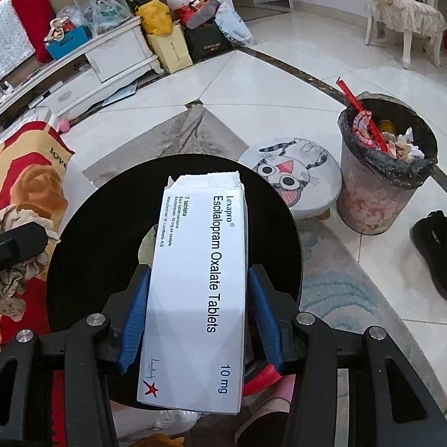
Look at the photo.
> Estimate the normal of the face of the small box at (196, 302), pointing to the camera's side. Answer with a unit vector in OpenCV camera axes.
(-0.08, -0.47, -0.88)
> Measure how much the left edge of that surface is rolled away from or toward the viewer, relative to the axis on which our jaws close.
away by 10°
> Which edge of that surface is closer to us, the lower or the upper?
lower
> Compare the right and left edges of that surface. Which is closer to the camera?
right
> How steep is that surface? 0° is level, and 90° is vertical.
8°
